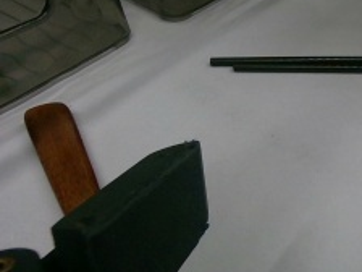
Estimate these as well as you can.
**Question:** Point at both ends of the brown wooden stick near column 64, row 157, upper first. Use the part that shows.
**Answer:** column 42, row 104 and column 84, row 207

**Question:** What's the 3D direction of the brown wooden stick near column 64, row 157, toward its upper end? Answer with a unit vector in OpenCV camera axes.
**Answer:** (-0.38, -0.67, 0.64)

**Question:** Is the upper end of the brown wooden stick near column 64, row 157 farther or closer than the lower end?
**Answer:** Farther.

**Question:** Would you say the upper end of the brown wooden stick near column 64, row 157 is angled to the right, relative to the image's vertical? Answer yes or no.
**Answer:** No.

